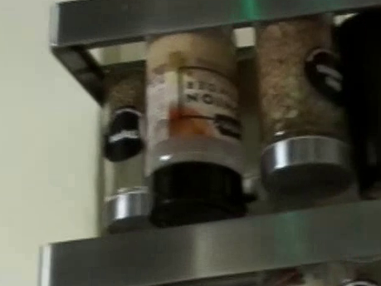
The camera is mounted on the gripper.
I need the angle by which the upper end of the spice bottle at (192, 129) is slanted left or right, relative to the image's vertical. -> left by 5°
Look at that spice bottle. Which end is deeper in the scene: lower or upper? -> upper
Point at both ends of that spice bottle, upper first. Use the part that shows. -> (184, 26) and (200, 224)
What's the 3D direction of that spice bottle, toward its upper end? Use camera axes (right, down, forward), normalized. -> (-0.04, -0.91, 0.42)
